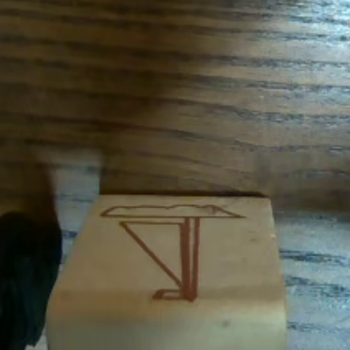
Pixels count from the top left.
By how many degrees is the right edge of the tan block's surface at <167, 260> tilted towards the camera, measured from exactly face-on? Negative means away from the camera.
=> 1
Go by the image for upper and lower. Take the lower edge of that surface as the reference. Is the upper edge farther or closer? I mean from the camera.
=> farther
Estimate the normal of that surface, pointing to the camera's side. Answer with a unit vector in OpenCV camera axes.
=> (0.00, -0.89, -0.45)
